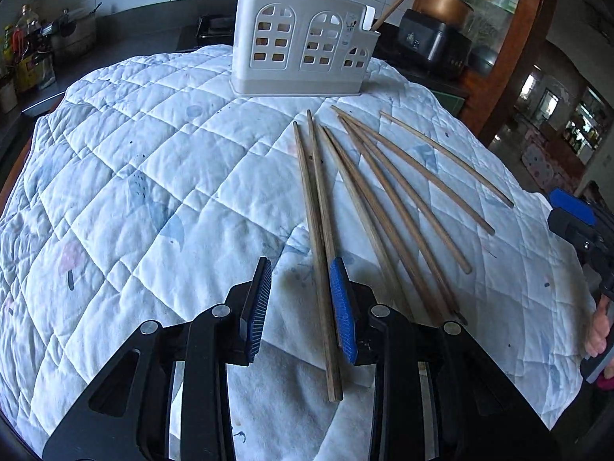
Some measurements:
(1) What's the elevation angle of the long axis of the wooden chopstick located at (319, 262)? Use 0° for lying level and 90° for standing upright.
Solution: 1°
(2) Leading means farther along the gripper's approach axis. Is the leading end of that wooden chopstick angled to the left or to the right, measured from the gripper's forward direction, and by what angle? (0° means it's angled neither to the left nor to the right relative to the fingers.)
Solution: to the left by 6°
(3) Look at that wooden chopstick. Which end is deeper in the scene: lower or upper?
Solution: the upper end
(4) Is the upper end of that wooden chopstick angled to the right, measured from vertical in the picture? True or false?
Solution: false
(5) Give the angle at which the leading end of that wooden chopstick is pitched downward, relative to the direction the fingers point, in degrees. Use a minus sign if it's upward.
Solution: -35
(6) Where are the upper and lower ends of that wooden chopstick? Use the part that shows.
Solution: (297, 121) and (338, 401)
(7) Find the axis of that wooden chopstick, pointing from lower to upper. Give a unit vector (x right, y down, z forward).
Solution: x=-0.11, y=-0.83, z=0.54
